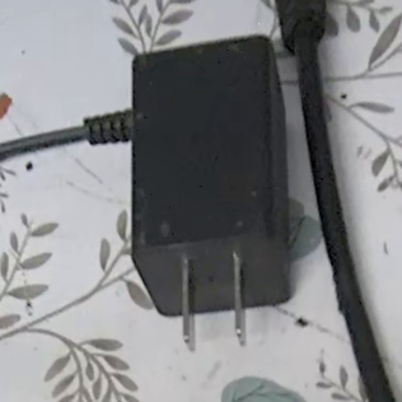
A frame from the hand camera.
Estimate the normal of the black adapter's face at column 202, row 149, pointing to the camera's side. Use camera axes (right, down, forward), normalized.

(-0.23, -0.60, -0.77)

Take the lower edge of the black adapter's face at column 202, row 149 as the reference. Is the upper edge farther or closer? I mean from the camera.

Farther.

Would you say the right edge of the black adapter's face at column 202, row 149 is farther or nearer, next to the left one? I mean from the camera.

Nearer.

